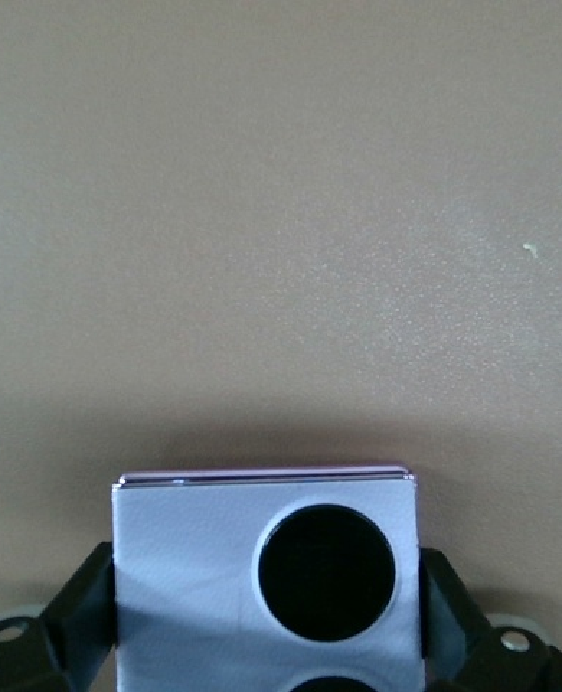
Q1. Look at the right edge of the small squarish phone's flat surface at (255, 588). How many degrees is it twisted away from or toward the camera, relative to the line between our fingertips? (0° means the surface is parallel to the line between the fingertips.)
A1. toward by 3°

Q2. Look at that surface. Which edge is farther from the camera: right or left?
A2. left

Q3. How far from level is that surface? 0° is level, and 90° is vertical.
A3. 1°

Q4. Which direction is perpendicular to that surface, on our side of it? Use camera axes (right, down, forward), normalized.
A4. [-0.11, -0.05, -0.99]

